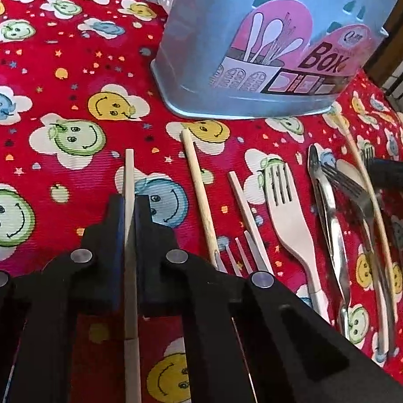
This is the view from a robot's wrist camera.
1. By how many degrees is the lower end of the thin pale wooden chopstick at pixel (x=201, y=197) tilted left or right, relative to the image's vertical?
13 degrees right
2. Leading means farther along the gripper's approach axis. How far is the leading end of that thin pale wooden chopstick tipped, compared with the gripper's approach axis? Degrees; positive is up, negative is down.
43
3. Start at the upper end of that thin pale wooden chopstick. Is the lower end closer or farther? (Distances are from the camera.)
closer
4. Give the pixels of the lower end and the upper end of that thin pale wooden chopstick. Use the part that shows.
(x=216, y=267) and (x=184, y=128)
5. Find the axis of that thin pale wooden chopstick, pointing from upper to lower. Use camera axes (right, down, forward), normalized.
x=0.23, y=0.94, z=-0.23
